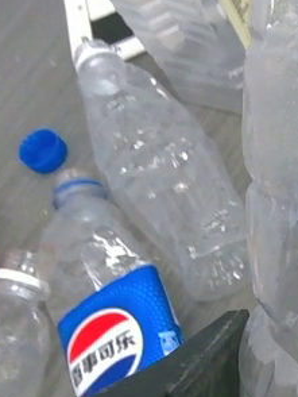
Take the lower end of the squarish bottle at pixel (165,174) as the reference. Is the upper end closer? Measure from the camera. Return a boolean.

false

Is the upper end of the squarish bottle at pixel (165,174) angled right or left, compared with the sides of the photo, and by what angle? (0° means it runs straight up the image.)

left by 31 degrees

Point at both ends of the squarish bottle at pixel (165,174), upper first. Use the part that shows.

(86,43) and (236,290)

